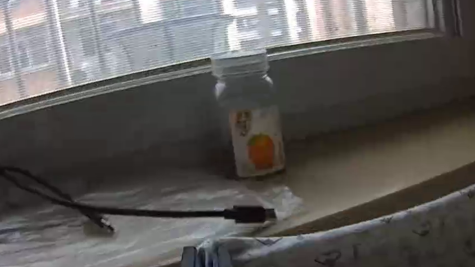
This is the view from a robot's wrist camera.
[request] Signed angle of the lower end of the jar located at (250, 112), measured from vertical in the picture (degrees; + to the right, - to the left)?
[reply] 10
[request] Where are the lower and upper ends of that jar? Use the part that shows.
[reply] (261, 175) and (238, 50)
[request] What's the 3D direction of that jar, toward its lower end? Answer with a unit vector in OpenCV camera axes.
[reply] (0.18, 0.98, 0.01)
